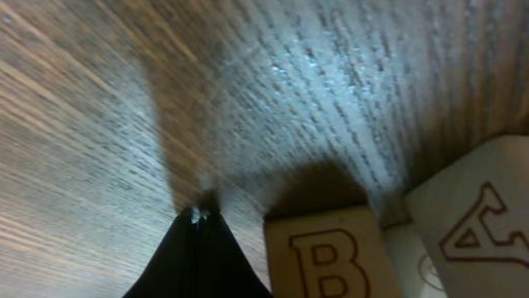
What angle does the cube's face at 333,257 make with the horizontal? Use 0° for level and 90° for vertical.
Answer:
88 degrees
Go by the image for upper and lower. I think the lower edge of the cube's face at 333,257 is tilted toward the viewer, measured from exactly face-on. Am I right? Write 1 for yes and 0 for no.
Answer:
1
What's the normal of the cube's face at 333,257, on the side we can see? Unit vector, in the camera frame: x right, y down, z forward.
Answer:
(-0.21, -0.46, -0.86)
